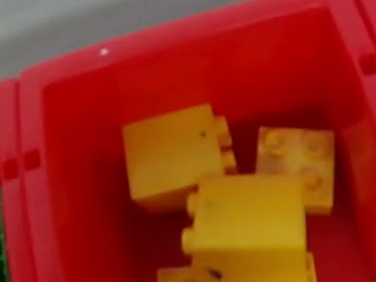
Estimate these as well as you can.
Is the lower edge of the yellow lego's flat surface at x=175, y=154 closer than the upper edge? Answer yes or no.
Yes.
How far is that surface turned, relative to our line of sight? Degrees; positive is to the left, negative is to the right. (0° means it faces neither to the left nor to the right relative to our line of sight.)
12
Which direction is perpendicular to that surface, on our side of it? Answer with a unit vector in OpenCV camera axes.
[-0.18, -0.31, -0.93]
